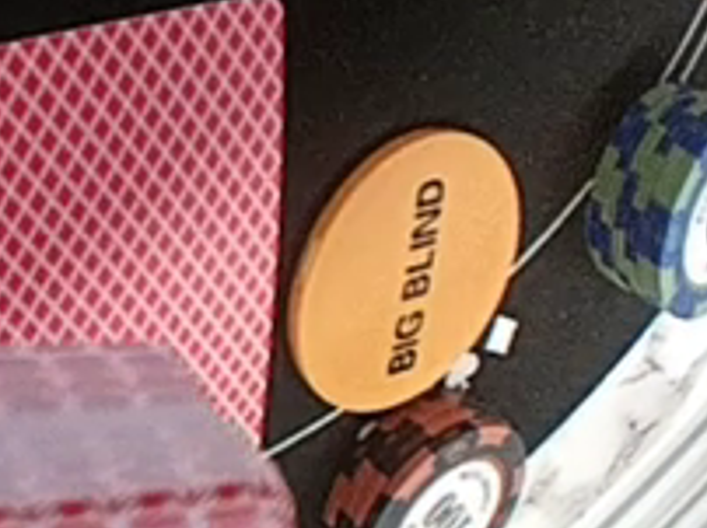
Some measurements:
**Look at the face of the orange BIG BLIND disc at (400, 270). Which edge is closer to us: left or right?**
Left

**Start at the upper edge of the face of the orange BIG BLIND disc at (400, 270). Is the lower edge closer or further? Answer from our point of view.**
Further

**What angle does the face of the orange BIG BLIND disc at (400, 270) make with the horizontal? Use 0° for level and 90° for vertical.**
2°

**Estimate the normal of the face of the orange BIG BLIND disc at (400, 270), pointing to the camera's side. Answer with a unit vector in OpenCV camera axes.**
x=0.60, y=0.40, z=-0.69

